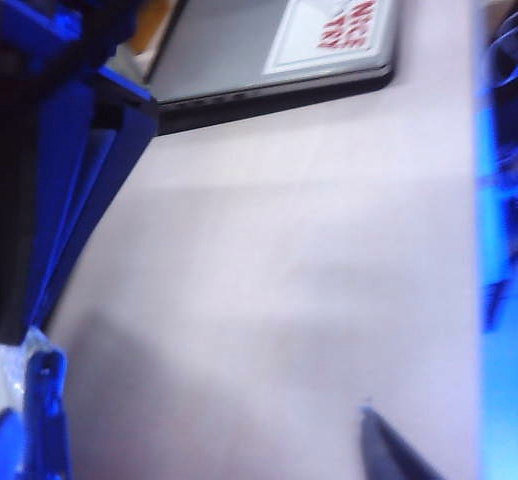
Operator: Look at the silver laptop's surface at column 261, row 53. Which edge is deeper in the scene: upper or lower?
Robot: The upper edge
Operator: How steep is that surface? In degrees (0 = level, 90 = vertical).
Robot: 1°
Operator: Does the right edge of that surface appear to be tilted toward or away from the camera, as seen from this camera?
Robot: Toward the camera
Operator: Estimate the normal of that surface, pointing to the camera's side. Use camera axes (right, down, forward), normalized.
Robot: (-0.42, -0.47, -0.77)
